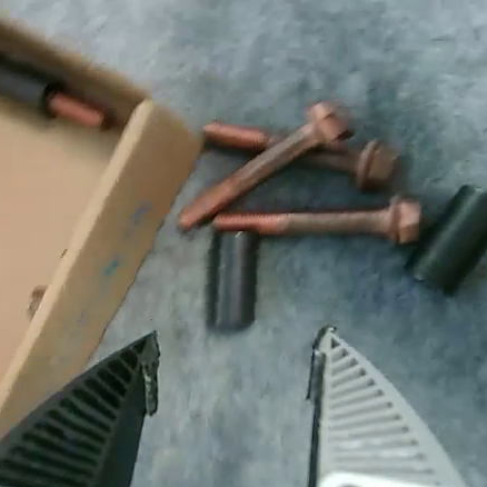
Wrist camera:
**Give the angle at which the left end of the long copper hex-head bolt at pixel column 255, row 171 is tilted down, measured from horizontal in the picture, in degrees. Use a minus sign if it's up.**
34

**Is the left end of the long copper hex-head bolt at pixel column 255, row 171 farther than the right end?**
Yes.

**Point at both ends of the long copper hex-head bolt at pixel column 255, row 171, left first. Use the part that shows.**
column 178, row 224 and column 340, row 113

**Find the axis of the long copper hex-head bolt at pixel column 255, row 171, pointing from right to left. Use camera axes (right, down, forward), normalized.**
[-0.78, 0.46, 0.43]

